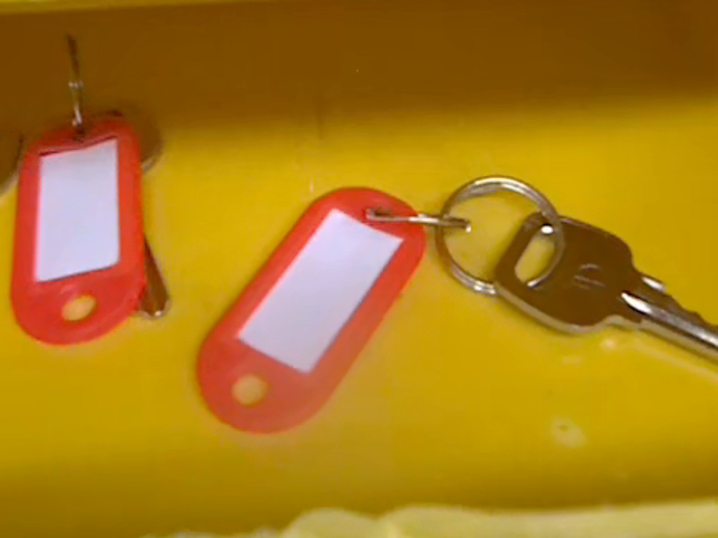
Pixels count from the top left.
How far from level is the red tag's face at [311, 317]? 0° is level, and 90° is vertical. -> 5°
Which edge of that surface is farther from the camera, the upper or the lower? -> the upper edge
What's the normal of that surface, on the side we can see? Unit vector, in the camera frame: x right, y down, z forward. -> [0.05, -0.63, -0.78]
